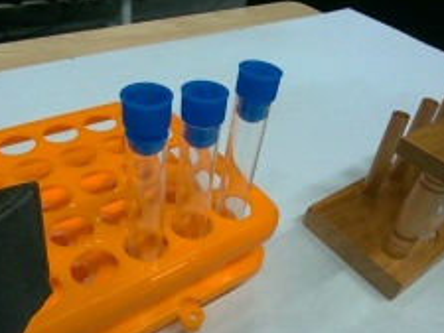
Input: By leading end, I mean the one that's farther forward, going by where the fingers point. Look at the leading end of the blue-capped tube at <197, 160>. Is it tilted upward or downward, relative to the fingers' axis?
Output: down
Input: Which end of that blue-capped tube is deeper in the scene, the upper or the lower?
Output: lower
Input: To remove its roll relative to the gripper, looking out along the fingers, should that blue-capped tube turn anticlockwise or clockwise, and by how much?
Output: turn it 7 degrees anticlockwise
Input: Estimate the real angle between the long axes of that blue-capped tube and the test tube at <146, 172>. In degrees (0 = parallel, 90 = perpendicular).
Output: 2 degrees
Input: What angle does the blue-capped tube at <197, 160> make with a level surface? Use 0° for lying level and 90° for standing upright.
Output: 87 degrees
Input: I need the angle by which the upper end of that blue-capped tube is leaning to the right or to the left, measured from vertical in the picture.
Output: 6 degrees right
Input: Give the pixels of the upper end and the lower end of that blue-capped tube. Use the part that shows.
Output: <205, 81> and <190, 237>
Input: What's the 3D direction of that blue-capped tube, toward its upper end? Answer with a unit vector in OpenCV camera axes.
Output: x=0.11, y=-0.74, z=-0.66
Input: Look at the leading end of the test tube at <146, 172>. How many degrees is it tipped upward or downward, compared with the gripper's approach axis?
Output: 65 degrees down
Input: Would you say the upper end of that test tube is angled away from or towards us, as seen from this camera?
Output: towards
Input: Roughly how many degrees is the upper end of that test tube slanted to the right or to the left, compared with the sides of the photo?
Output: 1 degree right
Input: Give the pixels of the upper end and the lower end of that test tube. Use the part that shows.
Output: <147, 83> and <144, 261>
